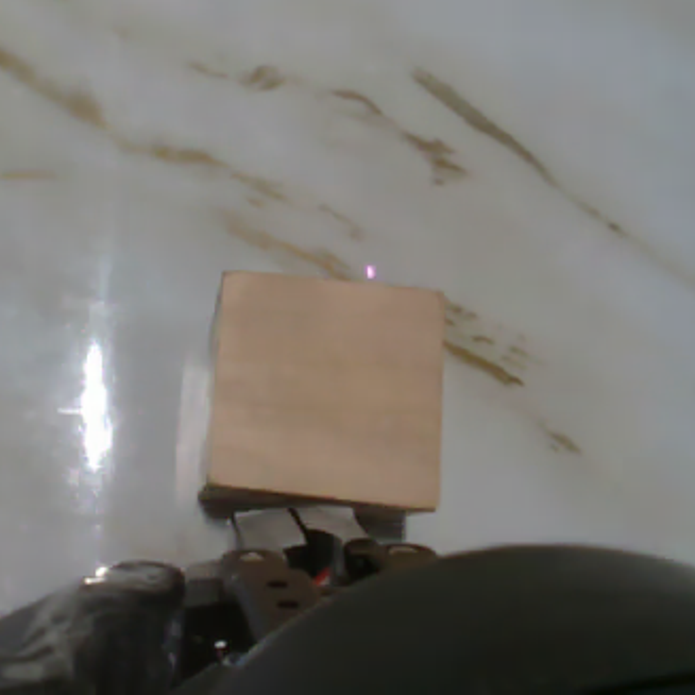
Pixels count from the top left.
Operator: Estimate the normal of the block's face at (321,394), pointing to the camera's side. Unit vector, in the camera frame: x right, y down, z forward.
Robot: (0.26, -0.18, -0.95)
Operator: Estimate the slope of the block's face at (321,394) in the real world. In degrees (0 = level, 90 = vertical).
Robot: 3 degrees
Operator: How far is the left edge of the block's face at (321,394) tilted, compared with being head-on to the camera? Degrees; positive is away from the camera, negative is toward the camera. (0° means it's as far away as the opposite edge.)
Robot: -14
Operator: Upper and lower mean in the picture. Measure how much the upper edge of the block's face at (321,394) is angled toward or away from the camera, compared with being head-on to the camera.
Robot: 8 degrees away from the camera
